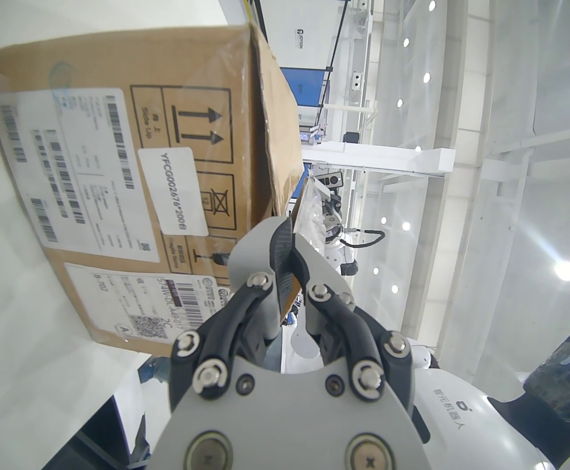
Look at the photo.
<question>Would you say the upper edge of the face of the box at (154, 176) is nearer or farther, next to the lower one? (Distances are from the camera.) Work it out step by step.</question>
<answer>Normal (right, down, forward): (-0.06, 0.49, -0.87)
Result: Nearer</answer>
